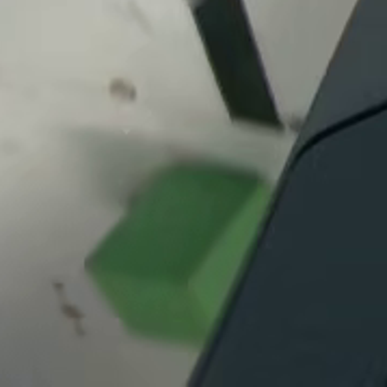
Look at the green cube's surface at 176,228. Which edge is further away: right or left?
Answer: The left edge.
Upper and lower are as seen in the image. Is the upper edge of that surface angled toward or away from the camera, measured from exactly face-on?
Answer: Away from the camera.
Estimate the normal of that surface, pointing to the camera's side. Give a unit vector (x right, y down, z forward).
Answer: x=-0.39, y=-0.66, z=-0.65
